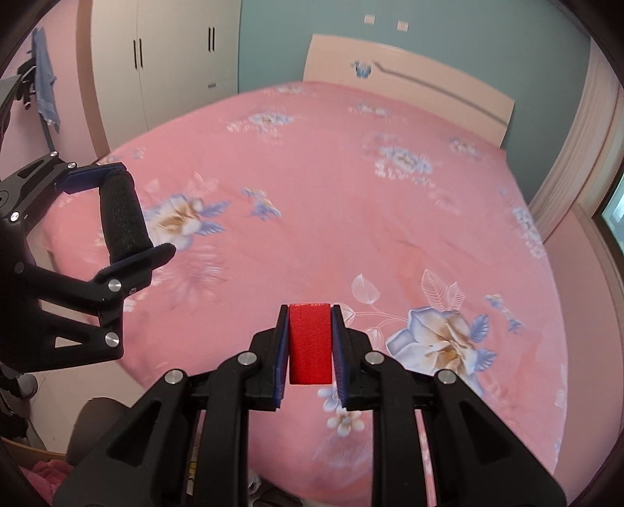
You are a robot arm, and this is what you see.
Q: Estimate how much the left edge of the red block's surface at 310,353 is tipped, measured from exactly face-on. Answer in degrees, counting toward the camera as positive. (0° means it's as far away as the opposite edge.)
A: 1
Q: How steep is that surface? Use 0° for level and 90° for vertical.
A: 30°
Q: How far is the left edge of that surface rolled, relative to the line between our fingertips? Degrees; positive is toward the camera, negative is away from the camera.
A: 0
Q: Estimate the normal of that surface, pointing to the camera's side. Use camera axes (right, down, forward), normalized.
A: (0.02, -0.19, -0.98)
